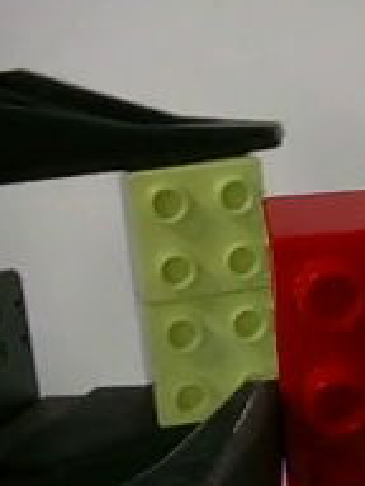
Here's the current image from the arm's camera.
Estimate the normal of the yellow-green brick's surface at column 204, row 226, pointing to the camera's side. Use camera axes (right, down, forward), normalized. (0.13, 0.17, -0.98)
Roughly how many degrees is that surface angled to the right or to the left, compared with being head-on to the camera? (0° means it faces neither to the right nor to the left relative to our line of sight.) 9° right
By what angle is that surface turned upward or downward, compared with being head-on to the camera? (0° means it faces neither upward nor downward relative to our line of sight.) 9° down
